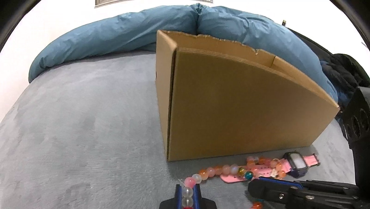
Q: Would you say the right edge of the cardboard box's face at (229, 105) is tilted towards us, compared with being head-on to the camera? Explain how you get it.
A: Normal (right, down, forward): x=0.20, y=0.54, z=-0.82
Result: no
